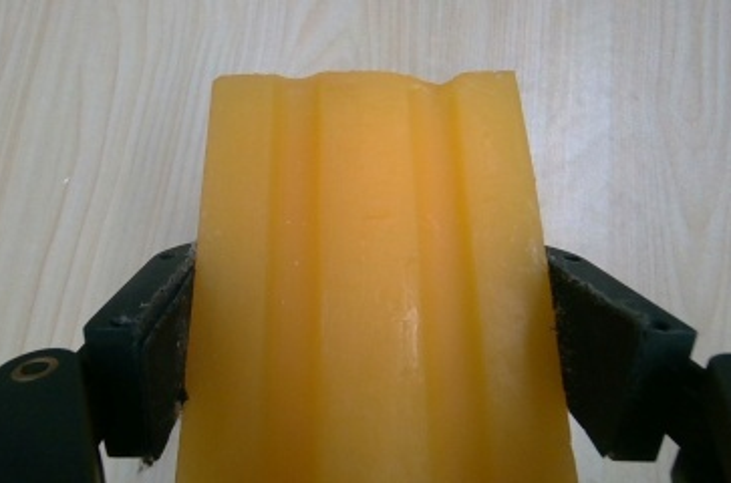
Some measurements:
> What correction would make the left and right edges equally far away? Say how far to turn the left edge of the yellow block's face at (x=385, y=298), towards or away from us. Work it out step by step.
Normal (right, down, forward): (0.08, -0.22, -0.97)
Result: turn it 7 degrees away from us
